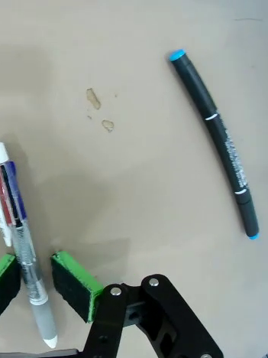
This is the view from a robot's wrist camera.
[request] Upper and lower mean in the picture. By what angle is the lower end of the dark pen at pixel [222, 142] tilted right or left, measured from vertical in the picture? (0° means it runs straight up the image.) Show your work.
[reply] Ends: lower [254, 238]; upper [174, 52]
Result: 23° right
